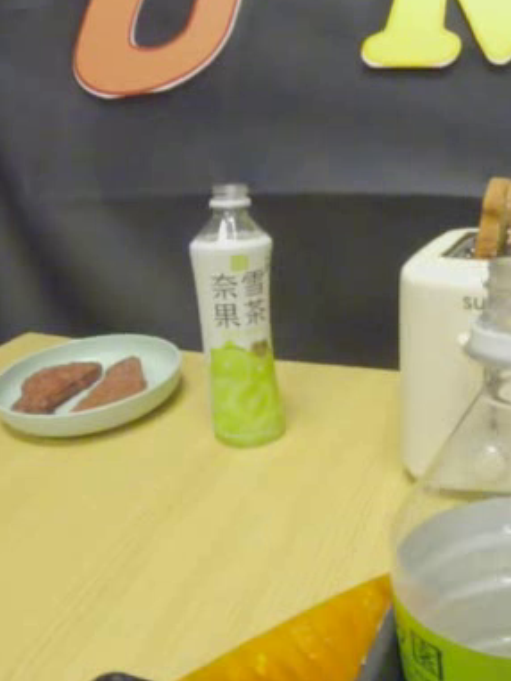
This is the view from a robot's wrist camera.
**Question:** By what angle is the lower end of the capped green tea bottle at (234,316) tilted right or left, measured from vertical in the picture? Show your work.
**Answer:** Ends: lower (256,446); upper (227,184)
Result: right by 6 deg

